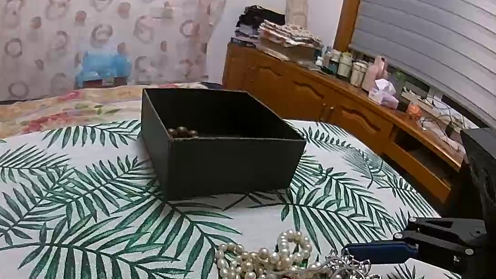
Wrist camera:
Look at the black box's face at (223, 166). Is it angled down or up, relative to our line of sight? down
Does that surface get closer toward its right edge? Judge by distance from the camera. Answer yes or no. no
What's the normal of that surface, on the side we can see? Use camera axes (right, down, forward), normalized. x=0.44, y=0.48, z=-0.76
